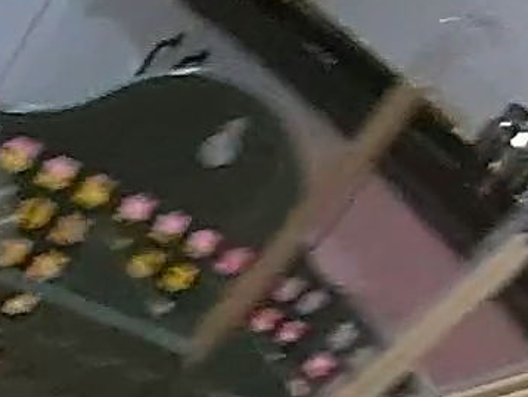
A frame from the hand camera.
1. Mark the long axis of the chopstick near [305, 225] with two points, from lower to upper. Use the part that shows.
[185, 362] and [419, 84]
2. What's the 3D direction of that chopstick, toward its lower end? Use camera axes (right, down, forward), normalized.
x=-0.63, y=0.74, z=0.24
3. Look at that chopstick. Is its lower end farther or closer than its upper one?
farther
